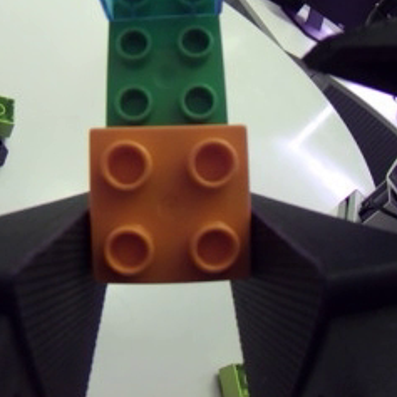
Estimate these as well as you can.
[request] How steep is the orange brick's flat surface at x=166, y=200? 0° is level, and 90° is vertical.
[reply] 52°
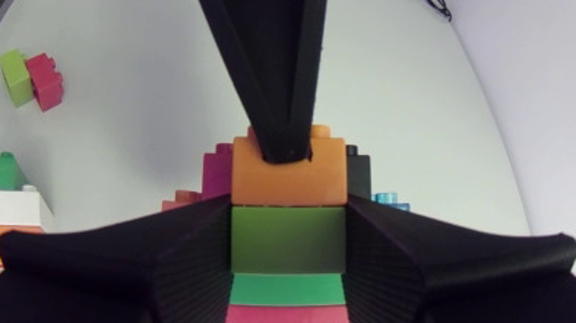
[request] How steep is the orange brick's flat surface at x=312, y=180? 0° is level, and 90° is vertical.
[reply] 35°
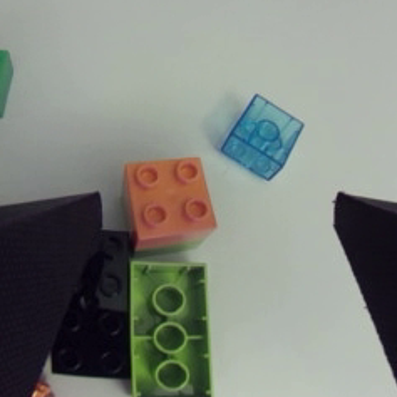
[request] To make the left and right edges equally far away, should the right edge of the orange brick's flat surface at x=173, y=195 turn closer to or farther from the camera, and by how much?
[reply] Turn it 8° closer to the camera
